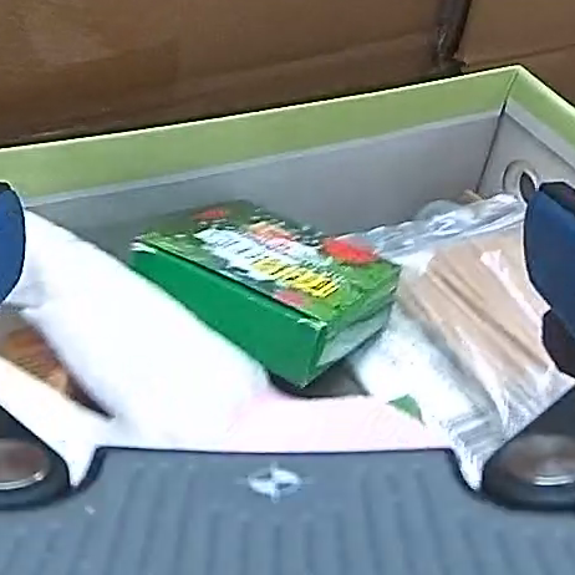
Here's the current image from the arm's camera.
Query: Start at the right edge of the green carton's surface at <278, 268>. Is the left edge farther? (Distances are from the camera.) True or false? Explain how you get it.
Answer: Normal (right, down, forward): (0.19, -0.83, -0.52)
Result: false
